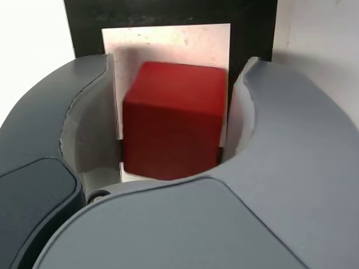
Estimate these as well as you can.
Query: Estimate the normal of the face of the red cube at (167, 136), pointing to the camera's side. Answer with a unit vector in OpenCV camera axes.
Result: [-0.19, 0.42, -0.88]
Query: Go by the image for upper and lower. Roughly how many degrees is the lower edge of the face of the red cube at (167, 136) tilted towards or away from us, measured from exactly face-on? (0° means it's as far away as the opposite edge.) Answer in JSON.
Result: {"direction": "away", "degrees": 26}
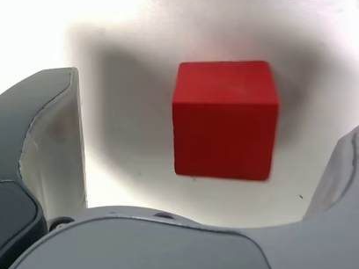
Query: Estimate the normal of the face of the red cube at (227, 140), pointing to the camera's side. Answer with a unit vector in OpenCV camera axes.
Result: [-0.08, 0.53, -0.85]
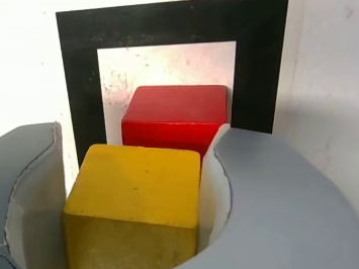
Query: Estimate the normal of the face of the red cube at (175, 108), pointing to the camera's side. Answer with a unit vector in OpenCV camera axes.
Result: [-0.01, -0.88, -0.48]
